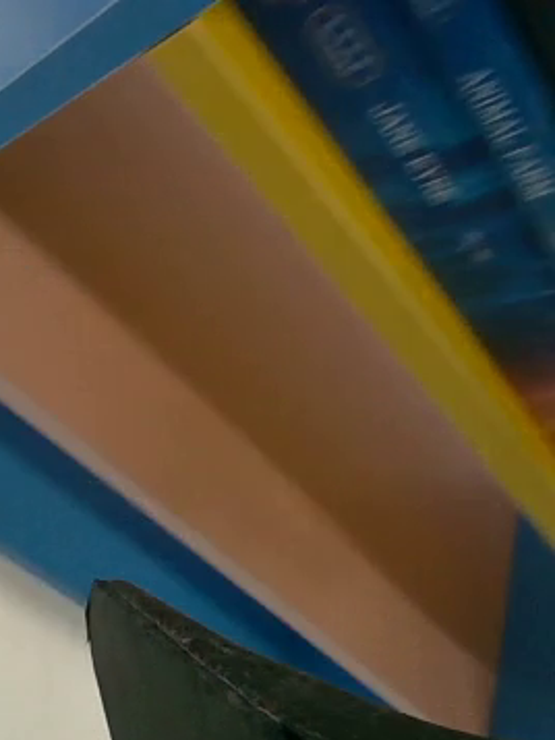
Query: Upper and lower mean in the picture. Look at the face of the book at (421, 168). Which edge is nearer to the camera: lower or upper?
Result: upper
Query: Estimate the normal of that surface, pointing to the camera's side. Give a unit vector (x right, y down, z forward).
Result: x=-0.20, y=0.80, z=-0.57
